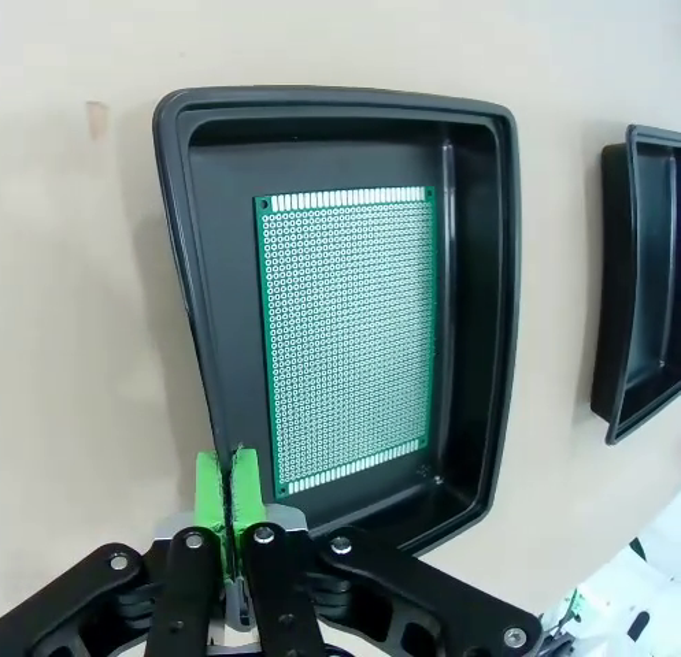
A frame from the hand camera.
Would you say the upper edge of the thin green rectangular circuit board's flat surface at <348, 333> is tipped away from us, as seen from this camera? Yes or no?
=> no
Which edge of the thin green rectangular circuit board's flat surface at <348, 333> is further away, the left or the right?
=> right
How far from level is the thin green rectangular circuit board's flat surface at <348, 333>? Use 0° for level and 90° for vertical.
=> 2°
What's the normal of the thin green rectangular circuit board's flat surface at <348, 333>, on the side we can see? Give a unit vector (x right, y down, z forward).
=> x=0.50, y=0.25, z=-0.83
